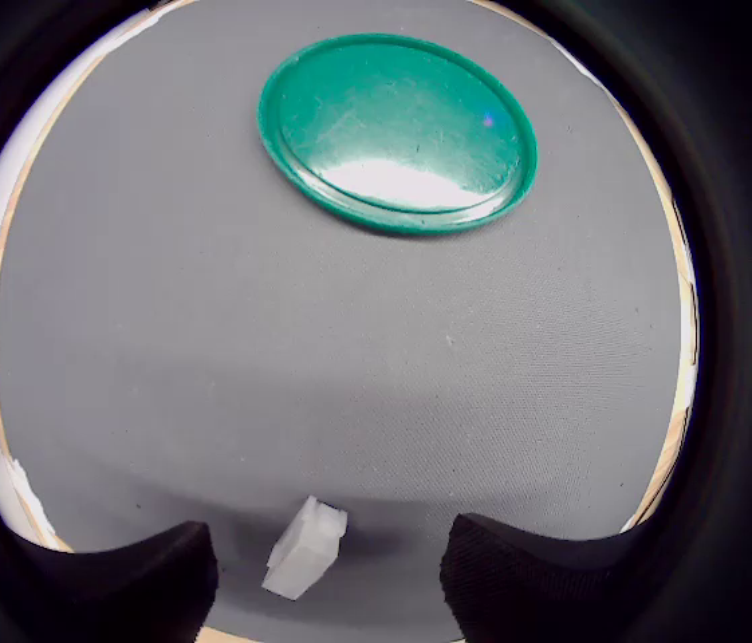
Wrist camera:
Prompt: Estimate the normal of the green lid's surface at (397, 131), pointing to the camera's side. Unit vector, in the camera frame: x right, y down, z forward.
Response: x=0.05, y=-0.03, z=-1.00

